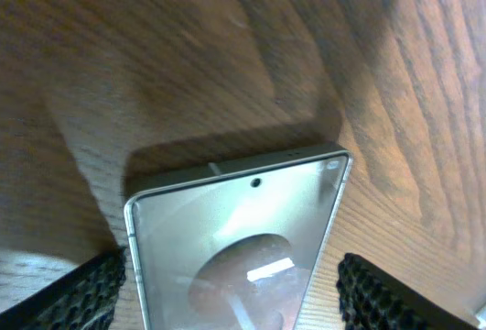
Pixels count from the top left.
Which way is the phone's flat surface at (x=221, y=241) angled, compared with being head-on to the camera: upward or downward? Down.
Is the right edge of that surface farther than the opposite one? Yep.
